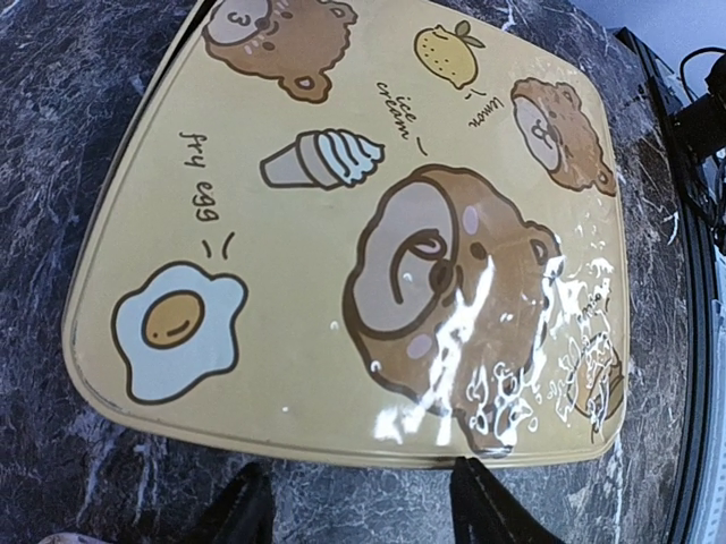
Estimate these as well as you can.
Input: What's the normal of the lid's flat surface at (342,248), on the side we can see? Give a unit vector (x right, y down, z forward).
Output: (0.36, -0.26, -0.90)
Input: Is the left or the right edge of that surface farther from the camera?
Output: right
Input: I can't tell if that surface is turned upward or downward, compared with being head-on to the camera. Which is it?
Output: up
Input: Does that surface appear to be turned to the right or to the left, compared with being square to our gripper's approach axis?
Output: right
